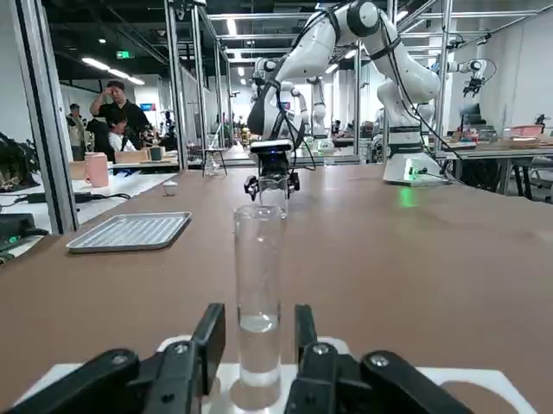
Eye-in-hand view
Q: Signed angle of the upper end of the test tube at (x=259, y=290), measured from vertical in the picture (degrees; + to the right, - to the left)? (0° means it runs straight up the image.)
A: 0
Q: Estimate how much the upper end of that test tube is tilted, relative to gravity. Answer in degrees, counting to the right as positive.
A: 3
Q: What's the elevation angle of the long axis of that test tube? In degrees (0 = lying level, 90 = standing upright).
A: 82°.
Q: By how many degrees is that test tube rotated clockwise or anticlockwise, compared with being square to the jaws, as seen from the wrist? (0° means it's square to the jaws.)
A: 1° clockwise.
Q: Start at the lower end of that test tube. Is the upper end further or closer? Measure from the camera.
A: Closer.
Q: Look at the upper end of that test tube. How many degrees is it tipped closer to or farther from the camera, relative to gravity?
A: 7° farther from the camera.
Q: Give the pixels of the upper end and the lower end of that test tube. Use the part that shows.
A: (x=259, y=204) and (x=258, y=387)
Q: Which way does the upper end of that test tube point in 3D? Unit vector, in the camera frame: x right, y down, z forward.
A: [0.01, -1.00, -0.10]
